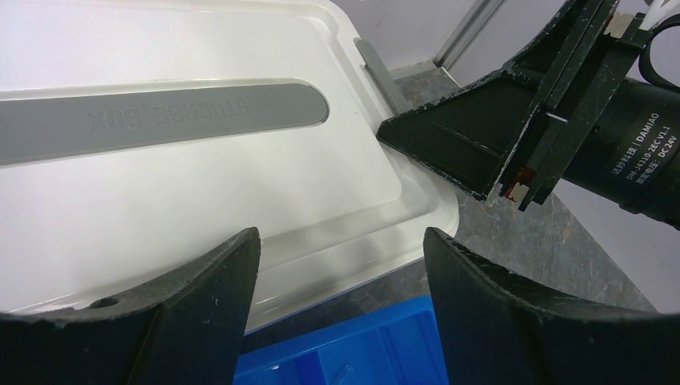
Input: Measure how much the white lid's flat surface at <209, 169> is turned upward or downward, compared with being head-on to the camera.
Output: up by 32 degrees
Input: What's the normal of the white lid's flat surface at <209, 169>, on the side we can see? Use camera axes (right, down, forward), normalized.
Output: x=0.35, y=-0.47, z=-0.81
